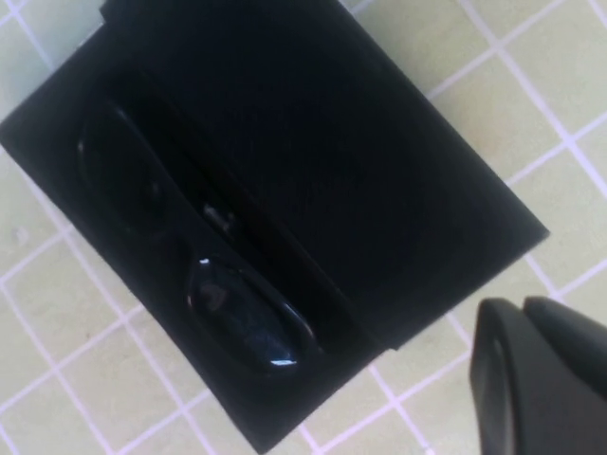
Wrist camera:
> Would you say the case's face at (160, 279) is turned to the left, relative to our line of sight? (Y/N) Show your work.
Normal (right, down, forward): (-0.28, 0.13, -0.95)
Result: Y
